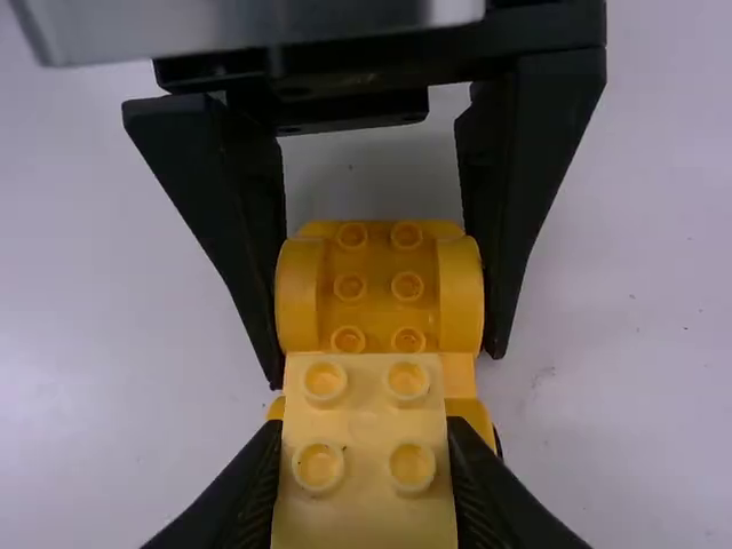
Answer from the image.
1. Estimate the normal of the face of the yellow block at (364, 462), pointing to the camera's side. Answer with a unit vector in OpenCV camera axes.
[-0.04, -0.57, -0.82]
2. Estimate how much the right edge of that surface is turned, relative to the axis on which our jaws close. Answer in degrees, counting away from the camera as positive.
-1
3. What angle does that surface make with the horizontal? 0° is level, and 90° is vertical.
10°.
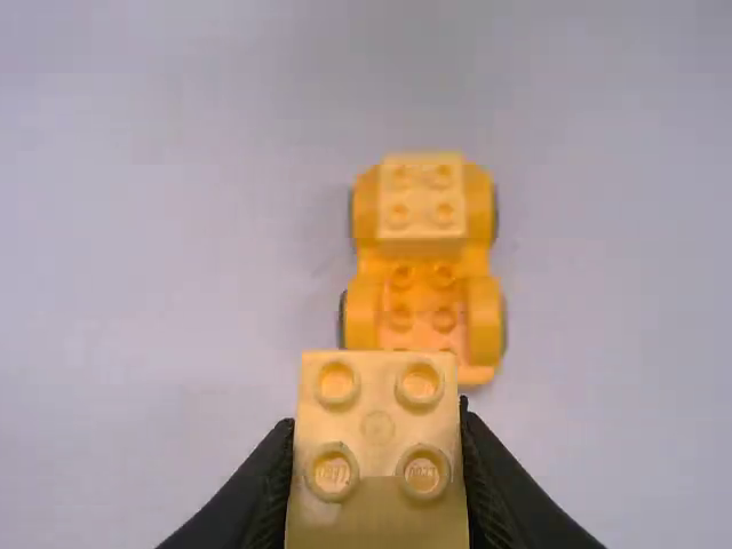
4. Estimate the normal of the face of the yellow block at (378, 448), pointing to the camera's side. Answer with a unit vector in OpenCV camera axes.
[-0.03, -0.45, -0.89]
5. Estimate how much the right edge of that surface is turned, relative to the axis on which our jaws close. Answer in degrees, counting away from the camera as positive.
0
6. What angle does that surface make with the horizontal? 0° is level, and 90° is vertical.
6°.
